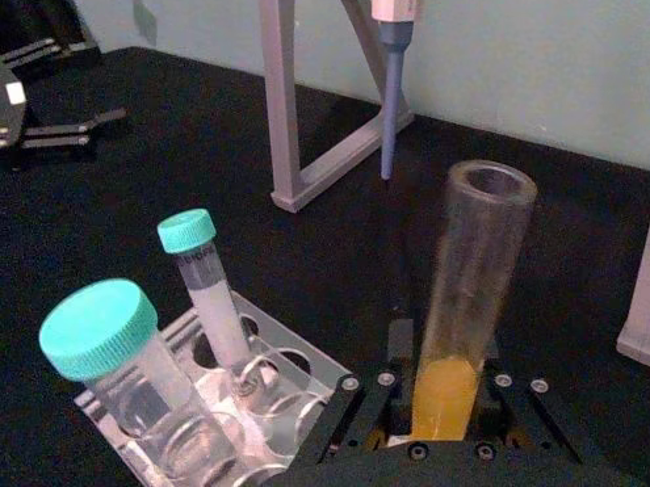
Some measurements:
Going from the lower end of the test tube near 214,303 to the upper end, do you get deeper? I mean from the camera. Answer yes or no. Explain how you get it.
Ends: upper 180,213; lower 249,395
Axis, lower to upper (right, down, forward): [-0.29, -0.90, -0.31]
Result: No.

